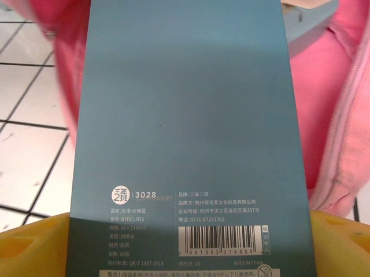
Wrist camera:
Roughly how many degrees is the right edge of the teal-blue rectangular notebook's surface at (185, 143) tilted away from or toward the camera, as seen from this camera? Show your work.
Normal (right, down, forward): (0.01, -0.26, -0.97)
Result: 1° away.
